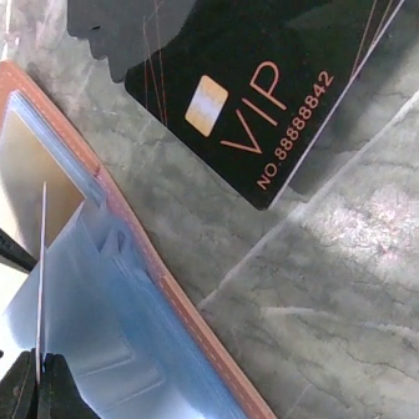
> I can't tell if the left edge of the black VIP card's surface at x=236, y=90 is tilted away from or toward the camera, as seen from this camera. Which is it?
away from the camera
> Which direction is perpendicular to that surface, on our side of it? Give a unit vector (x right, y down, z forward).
(-0.67, 0.12, -0.74)
